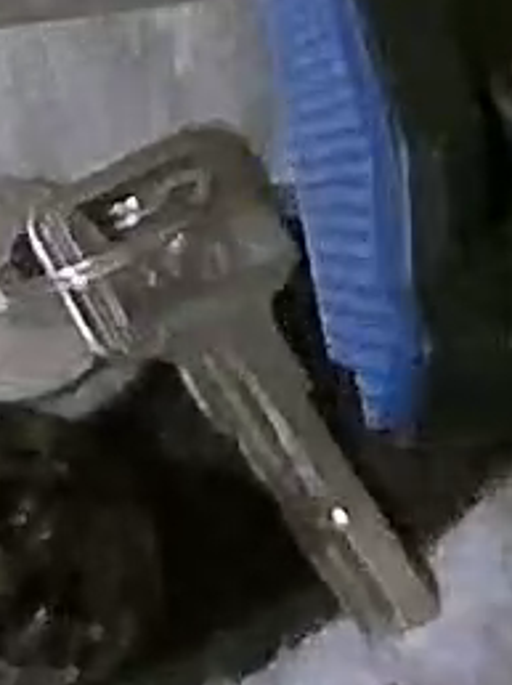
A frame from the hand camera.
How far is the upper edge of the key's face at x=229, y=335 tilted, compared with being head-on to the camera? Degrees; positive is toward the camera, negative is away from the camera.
-7

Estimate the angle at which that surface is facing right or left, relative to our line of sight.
6° right

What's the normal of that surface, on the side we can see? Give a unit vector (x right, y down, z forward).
(0.12, -0.12, -0.99)

